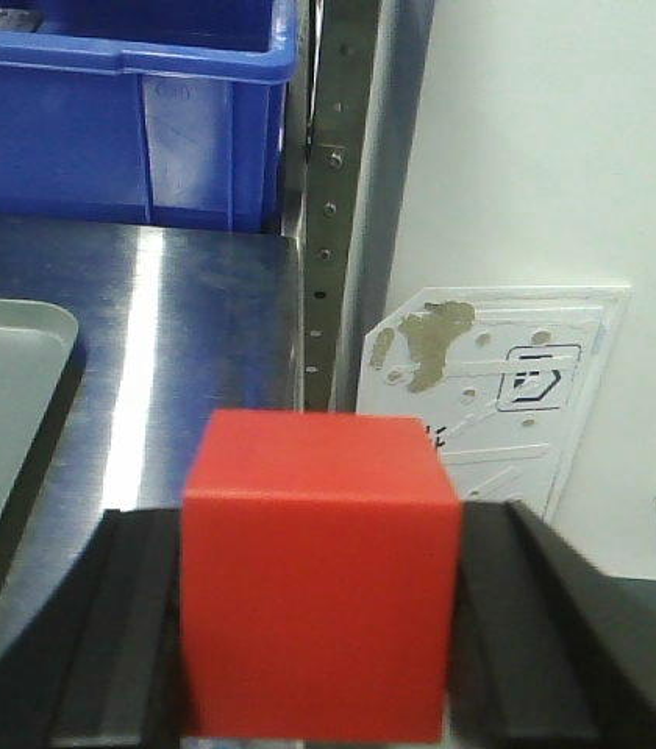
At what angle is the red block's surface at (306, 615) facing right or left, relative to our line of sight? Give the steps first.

Normal (right, down, forward): x=0.07, y=0.28, z=-0.96
Result: 3 degrees right

